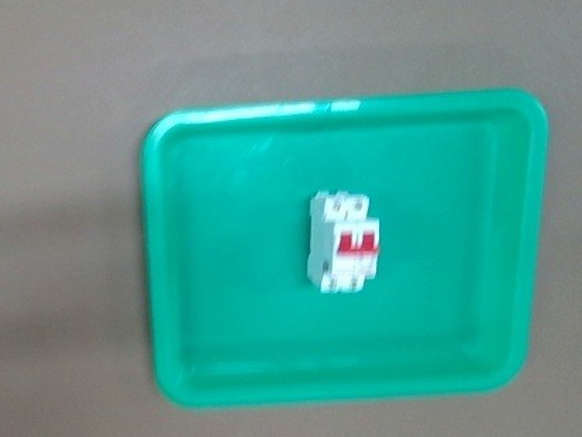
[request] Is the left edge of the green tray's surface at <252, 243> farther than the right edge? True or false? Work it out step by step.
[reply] Normal (right, down, forward): (0.25, 0.13, -0.96)
Result: false
